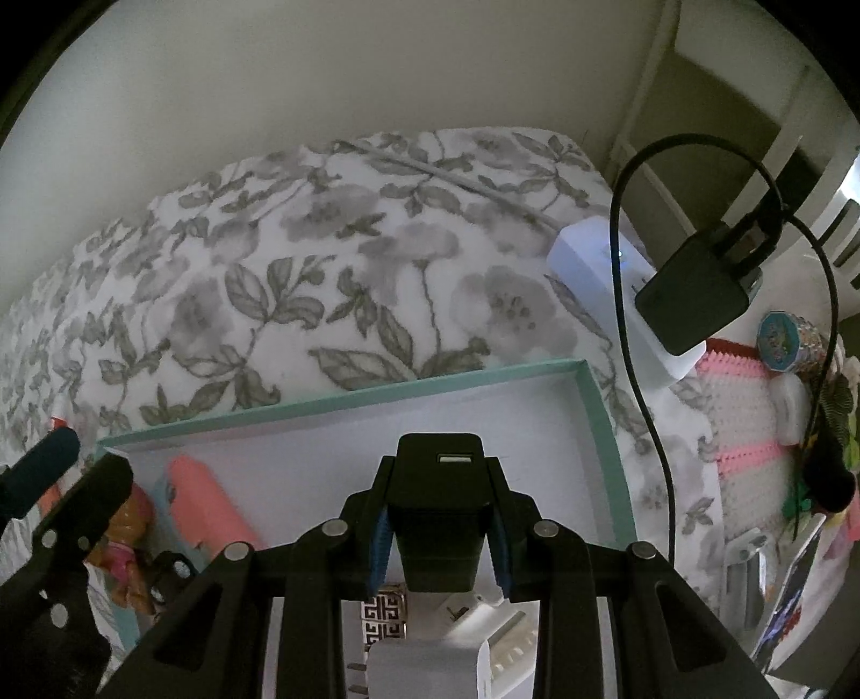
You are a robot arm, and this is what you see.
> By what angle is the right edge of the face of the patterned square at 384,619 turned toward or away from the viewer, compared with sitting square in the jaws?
Away from the viewer by 1°.
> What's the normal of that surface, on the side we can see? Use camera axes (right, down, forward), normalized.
(0.00, -0.40, -0.92)
